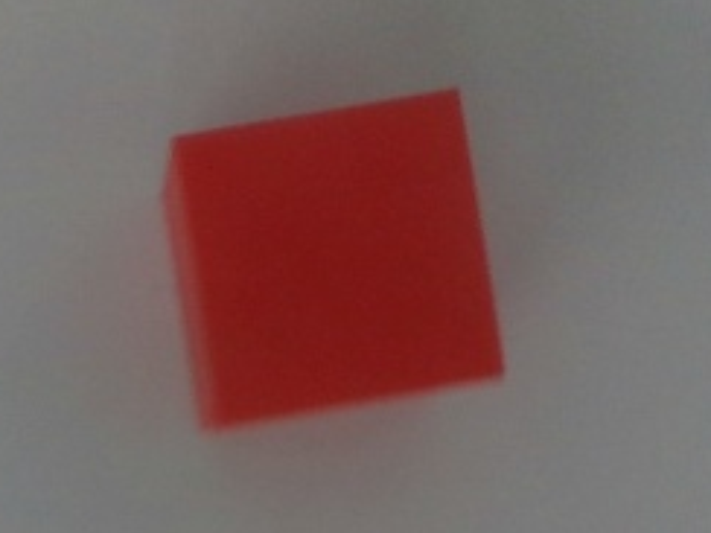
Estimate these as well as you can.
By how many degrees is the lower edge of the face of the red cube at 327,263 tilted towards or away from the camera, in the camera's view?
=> towards the camera by 5°
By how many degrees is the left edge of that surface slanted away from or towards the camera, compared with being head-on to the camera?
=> towards the camera by 6°
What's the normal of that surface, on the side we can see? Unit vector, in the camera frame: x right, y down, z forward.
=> x=0.13, y=-0.08, z=-0.99
